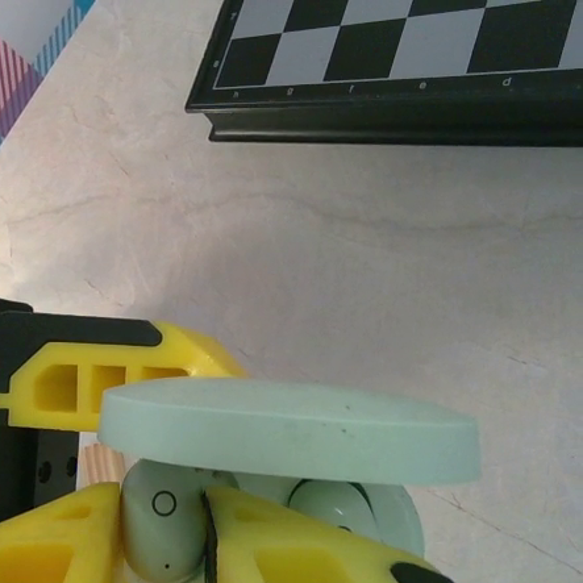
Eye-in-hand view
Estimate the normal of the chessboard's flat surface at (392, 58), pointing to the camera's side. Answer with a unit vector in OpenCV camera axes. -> (-0.31, -0.31, -0.90)
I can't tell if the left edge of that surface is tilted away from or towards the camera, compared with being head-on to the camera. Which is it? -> away
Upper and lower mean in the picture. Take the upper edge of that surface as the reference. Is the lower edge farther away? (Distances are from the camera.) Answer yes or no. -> no
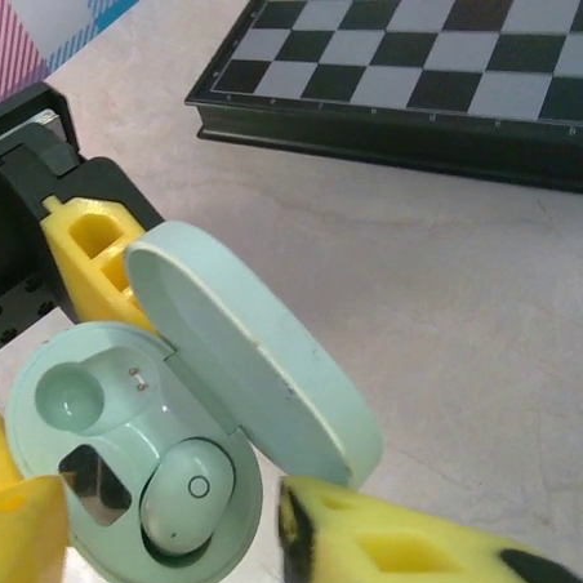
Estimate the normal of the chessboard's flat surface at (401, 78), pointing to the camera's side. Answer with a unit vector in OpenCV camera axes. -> (-0.12, -0.49, -0.86)
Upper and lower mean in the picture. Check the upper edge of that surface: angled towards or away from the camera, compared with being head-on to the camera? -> away
